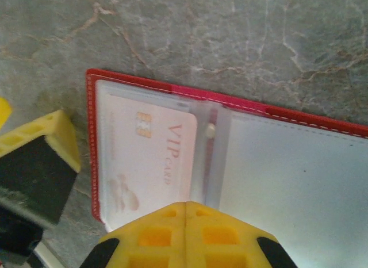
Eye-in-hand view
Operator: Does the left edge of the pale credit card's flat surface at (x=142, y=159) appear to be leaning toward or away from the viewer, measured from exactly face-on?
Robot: Away.
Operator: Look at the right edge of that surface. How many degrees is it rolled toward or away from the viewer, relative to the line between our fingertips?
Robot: 31° toward.
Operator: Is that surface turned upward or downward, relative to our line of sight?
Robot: Down.
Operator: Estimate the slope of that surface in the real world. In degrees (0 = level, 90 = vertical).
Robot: 2°.
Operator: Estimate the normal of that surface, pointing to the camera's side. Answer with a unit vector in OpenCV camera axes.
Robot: [-0.52, 0.25, -0.81]
